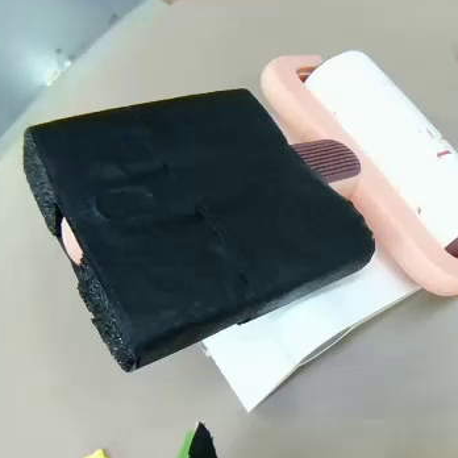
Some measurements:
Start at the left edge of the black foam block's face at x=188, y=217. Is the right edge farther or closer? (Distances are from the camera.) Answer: Farther.
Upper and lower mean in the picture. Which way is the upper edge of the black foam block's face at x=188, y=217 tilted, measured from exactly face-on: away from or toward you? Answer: Away.
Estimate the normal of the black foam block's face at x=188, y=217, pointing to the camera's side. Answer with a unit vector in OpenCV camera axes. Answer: (0.26, -0.57, -0.78)
